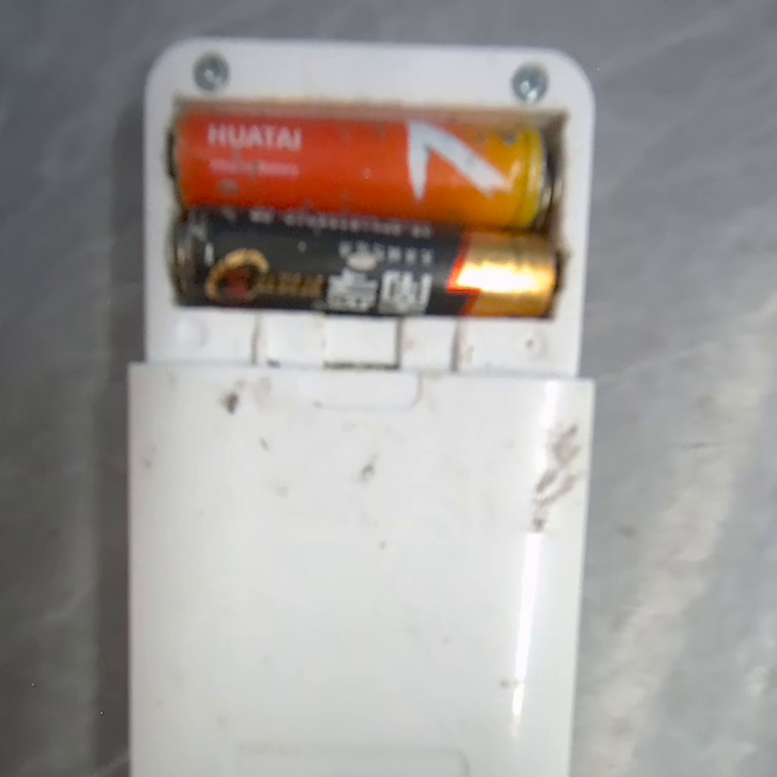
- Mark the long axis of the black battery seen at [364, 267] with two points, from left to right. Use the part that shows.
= [170, 253] and [557, 280]
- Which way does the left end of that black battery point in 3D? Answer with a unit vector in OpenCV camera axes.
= (-0.99, -0.07, -0.07)
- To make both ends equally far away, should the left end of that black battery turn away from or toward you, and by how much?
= Turn it 2° away from me
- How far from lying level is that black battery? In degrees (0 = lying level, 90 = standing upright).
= 3°
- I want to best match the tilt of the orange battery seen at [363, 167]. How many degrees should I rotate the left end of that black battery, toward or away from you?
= Turn it 1° toward me
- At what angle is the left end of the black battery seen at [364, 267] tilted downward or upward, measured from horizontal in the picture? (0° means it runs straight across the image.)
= 4° up
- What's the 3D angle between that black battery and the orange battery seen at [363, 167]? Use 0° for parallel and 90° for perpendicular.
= 1°
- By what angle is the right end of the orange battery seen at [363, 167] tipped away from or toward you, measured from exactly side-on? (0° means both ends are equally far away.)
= 2° away
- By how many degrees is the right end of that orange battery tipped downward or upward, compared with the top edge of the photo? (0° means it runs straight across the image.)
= 4° down
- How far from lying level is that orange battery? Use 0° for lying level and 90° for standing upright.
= 4°
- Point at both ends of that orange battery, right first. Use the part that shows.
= [556, 181] and [169, 154]
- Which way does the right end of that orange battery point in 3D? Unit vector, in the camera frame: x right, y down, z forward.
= (0.99, 0.06, 0.08)
